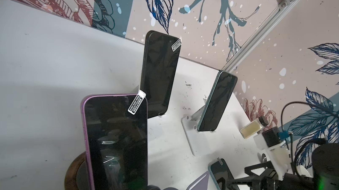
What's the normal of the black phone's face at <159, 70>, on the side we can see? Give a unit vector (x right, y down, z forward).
[0.64, 0.42, -0.64]

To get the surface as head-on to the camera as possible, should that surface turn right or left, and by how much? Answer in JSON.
{"turn": "left", "degrees": 39}

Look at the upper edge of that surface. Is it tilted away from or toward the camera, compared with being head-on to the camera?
Toward

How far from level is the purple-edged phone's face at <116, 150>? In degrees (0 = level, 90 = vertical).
47°

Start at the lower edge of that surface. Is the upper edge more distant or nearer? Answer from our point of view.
Nearer

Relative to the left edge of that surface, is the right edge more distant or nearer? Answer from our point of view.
More distant

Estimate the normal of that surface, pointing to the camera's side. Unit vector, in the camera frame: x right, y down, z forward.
[0.66, 0.13, -0.74]

